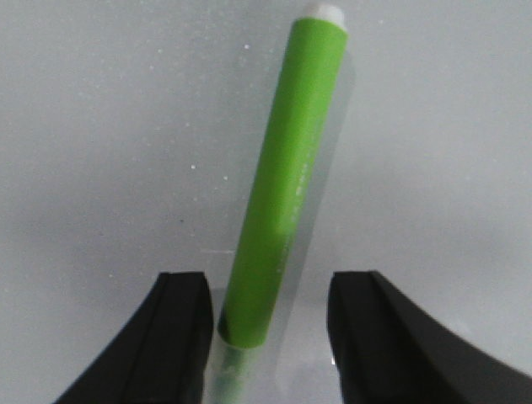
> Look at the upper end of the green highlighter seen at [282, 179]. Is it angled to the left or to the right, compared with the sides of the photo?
To the right
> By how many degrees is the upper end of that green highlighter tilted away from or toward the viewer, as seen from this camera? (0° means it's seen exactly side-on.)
Toward the viewer by 5 degrees
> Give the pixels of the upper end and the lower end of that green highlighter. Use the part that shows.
[325, 4] and [240, 348]
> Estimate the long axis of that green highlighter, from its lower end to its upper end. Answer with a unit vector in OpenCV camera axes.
x=0.24, y=-0.96, z=-0.13
